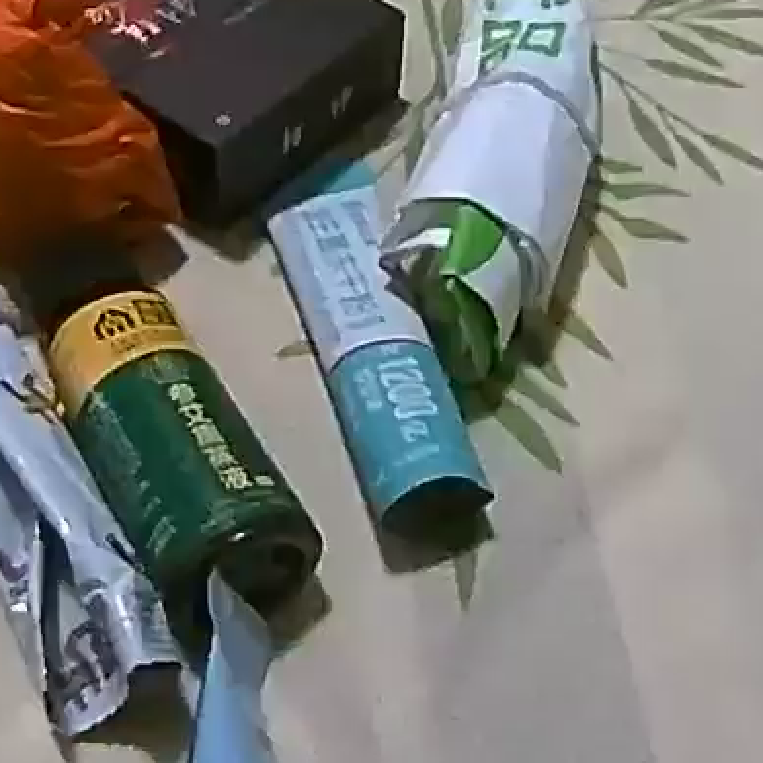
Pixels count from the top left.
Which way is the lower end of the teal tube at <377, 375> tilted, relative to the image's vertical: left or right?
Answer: Right
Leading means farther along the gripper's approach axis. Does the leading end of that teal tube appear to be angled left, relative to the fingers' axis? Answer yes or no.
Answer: Yes
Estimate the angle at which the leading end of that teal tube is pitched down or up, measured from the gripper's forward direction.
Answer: 16° up
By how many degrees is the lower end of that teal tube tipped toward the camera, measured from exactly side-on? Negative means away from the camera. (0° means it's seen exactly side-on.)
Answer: 45
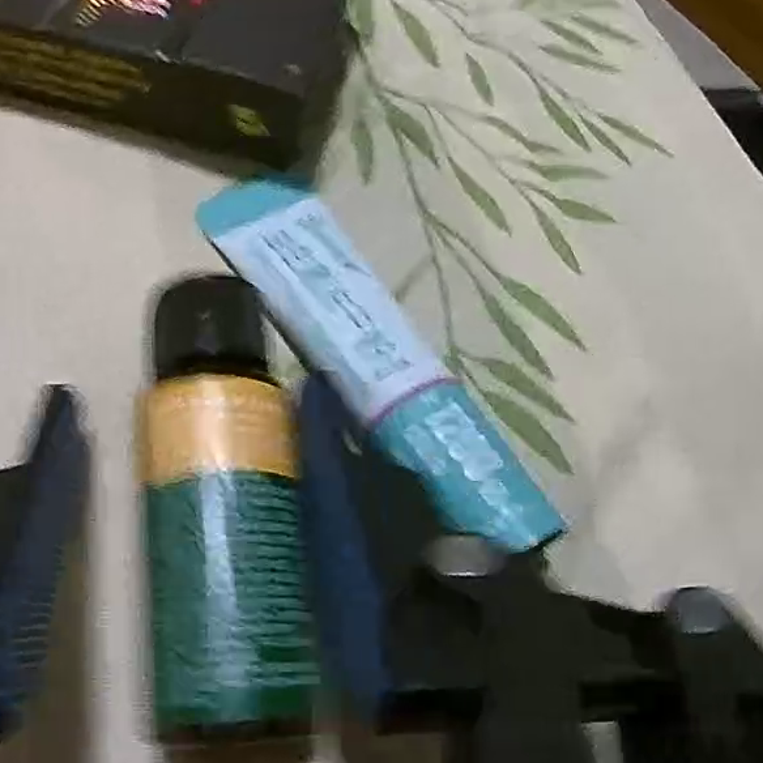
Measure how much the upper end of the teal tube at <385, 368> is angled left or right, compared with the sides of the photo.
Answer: 39° left
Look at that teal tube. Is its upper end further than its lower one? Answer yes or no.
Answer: Yes
